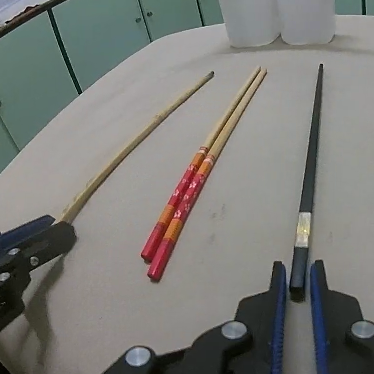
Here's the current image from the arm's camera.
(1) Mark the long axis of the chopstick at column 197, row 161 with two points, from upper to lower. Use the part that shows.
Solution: column 259, row 67 and column 143, row 260
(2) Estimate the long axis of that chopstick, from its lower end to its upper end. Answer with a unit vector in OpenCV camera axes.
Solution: (0.39, -0.68, 0.61)
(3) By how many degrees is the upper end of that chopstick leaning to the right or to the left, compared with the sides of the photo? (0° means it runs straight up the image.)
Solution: right by 31°
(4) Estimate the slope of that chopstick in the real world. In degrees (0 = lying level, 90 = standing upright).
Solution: 1°
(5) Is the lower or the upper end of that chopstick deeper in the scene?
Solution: upper
